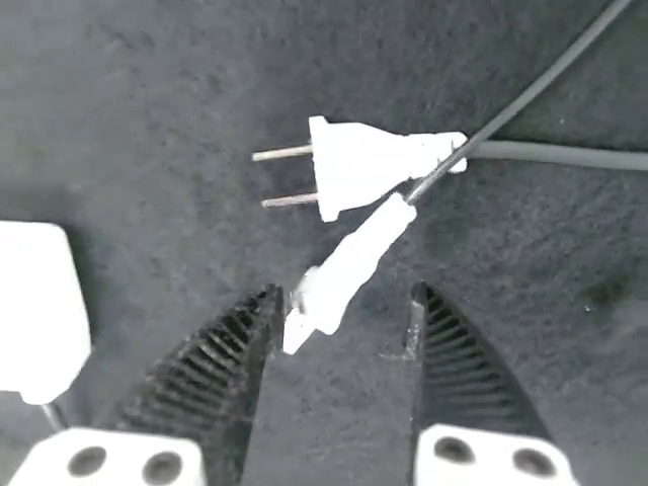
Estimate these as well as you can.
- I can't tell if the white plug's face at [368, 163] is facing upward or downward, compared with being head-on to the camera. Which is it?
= down
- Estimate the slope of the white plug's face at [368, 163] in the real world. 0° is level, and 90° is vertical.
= 2 degrees
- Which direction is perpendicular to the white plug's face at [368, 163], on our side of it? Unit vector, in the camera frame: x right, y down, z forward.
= x=-0.05, y=0.47, z=-0.88
